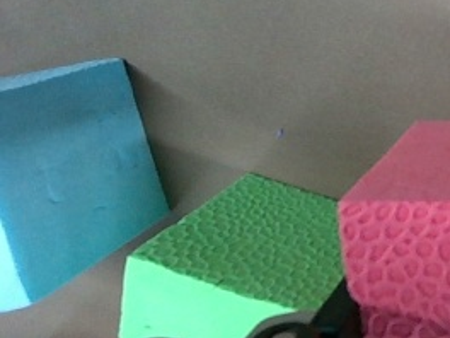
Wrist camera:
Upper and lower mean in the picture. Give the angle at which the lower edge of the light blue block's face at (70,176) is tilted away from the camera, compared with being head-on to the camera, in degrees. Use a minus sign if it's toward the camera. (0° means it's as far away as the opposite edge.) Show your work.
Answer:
Normal (right, down, forward): (0.80, -0.08, -0.60)
Result: -5
